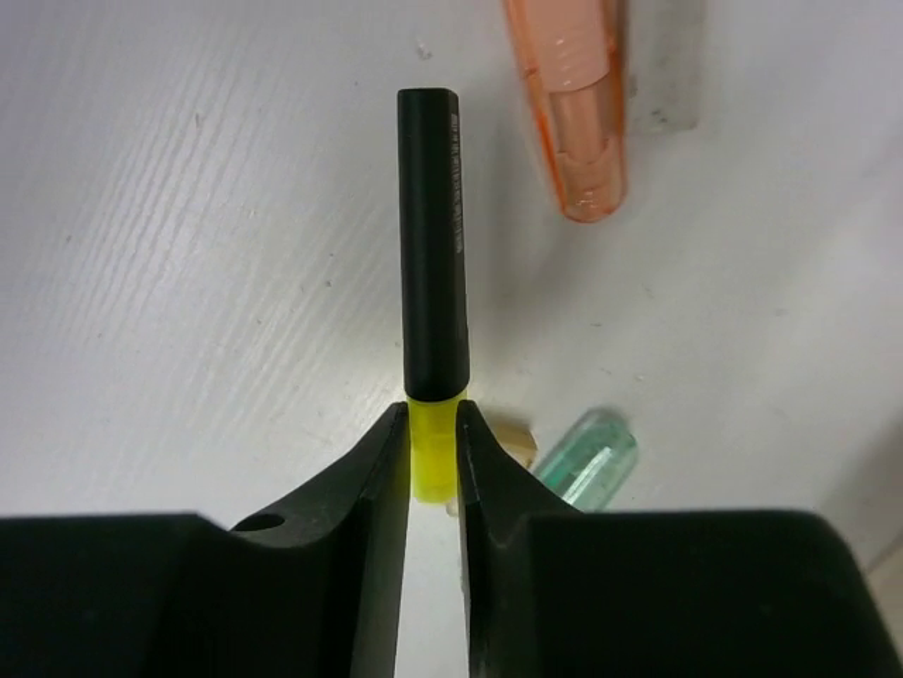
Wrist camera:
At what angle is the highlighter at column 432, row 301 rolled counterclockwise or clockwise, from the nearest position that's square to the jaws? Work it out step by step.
Ends: upper column 427, row 89; lower column 438, row 502
Axis, lower to upper (right, down, forward): (-0.02, -0.98, -0.18)
Fingers: (0.00, -0.76, 0.65)
Result: 0°

